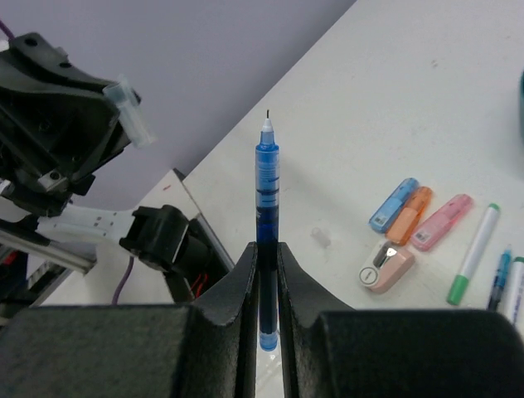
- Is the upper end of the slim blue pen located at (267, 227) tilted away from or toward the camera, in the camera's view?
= Toward
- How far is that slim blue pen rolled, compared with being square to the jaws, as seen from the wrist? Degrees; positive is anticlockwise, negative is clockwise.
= 0
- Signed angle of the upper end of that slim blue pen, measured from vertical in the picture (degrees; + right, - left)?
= 0
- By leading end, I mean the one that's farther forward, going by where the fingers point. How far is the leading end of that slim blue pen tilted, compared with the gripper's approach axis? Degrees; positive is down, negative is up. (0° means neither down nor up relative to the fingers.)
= -63
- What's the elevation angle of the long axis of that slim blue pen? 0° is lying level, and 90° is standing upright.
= 47°
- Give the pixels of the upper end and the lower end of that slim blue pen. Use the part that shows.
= (266, 110) and (268, 350)
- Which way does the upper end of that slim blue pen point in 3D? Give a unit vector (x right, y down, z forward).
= x=-0.01, y=-0.92, z=-0.38
